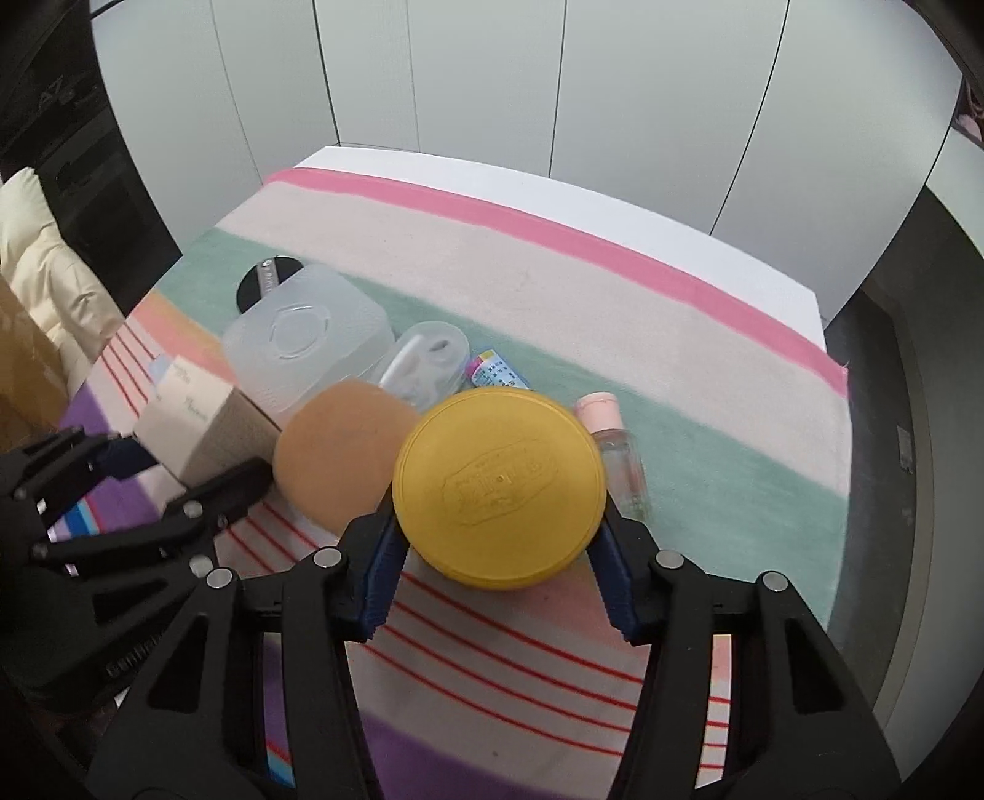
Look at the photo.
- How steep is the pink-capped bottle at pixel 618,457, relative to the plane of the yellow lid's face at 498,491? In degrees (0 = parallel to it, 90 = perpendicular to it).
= 4 deg.
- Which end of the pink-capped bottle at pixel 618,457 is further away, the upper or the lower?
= Upper.
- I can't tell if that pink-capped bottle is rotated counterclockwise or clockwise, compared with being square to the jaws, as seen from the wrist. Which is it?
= CCW.
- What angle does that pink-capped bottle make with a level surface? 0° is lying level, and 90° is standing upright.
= 4 deg.
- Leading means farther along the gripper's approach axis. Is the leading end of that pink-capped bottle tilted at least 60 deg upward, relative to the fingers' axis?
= No.
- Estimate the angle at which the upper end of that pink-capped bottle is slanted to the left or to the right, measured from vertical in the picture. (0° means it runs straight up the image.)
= 19 deg left.
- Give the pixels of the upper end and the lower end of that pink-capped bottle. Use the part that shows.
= 594,391 and 639,523
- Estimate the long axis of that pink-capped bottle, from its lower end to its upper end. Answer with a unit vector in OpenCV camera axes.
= x=-0.24, y=-0.89, z=0.40
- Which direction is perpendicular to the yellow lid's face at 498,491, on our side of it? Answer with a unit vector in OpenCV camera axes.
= x=-0.03, y=-0.48, z=-0.88
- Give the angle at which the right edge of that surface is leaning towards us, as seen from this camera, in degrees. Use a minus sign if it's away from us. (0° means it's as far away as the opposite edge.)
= 1
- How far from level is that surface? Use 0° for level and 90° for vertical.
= 2 deg.
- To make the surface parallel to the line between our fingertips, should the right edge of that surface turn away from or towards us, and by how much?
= Turn it 2 deg away from us.
